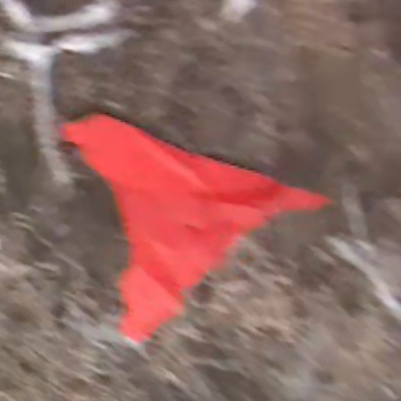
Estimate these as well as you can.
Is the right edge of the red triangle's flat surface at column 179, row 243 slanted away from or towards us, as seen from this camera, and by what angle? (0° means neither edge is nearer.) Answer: away by 34 degrees
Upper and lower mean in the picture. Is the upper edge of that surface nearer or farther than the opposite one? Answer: nearer
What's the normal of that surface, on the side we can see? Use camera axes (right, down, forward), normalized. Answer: x=0.56, y=0.18, z=-0.81
